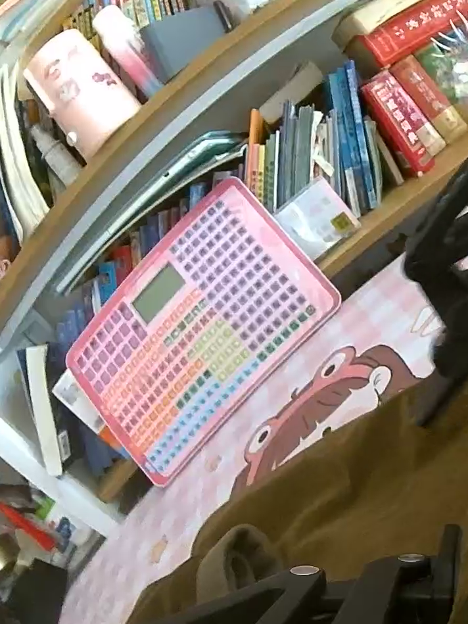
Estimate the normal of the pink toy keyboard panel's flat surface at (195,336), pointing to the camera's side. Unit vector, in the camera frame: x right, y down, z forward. (-0.30, -0.11, -0.95)
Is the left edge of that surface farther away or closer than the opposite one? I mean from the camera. farther away
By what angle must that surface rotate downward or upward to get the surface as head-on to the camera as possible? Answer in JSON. {"turn": "down", "degrees": 4}
